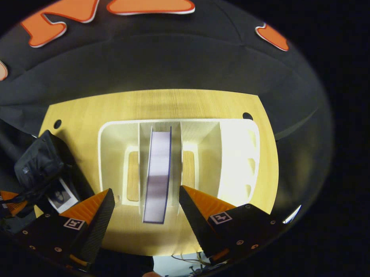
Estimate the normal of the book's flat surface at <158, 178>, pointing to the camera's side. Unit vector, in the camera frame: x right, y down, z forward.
[0.18, -0.32, -0.93]
